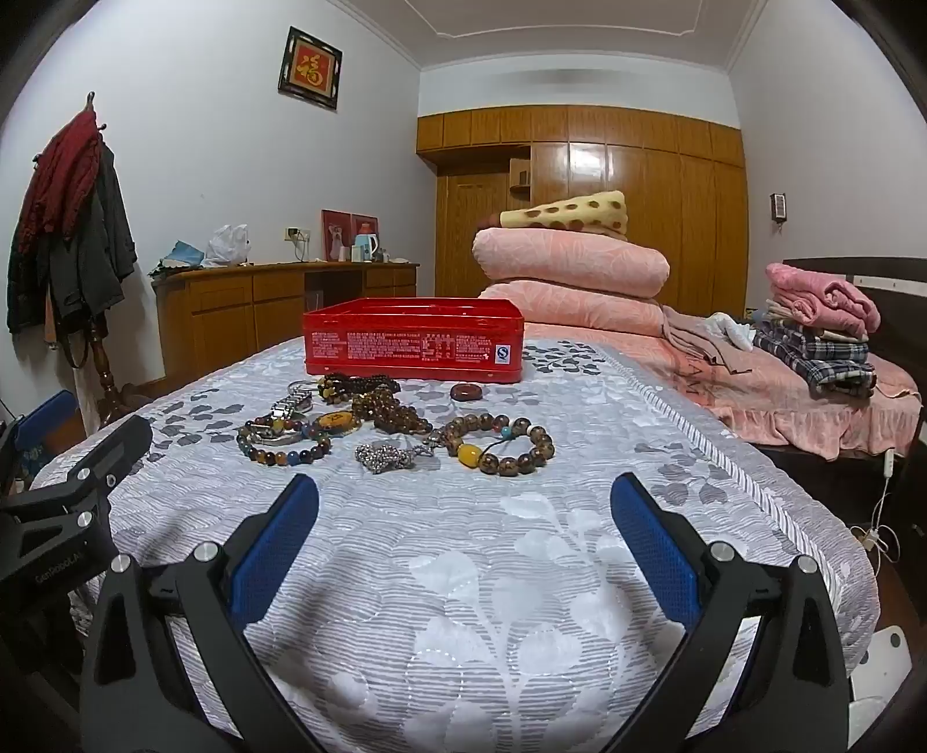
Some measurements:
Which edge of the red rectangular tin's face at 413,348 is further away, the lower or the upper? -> The lower edge.
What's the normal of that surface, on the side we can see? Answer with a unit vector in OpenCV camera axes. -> x=-0.05, y=0.28, z=-0.96
